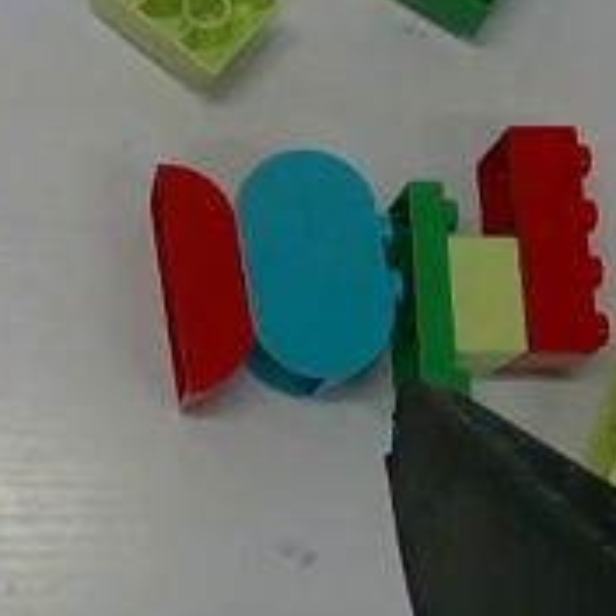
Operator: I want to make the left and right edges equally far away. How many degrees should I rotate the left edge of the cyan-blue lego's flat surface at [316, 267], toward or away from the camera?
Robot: Turn it away from the camera by 10 deg
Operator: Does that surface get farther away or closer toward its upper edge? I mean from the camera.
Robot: Farther away
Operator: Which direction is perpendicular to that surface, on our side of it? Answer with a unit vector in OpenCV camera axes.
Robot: (0.16, -0.23, -0.96)
